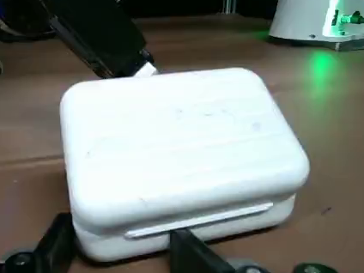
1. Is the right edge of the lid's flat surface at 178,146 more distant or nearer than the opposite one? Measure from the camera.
more distant
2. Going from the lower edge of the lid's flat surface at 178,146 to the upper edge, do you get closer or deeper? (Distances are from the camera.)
deeper
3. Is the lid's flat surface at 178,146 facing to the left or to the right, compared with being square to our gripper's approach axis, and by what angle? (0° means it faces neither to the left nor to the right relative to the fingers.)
to the right by 9 deg
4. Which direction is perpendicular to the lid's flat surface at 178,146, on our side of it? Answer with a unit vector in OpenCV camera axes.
[0.19, -0.51, -0.84]
